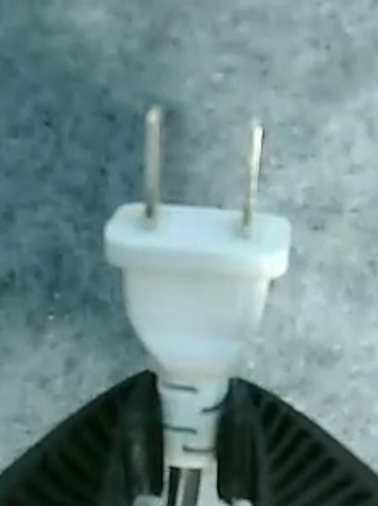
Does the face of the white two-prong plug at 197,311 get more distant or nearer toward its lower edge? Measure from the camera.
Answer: more distant
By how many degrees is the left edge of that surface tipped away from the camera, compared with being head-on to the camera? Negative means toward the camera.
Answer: 8
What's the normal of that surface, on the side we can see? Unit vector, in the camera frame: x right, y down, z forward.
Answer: x=-0.12, y=0.45, z=-0.89
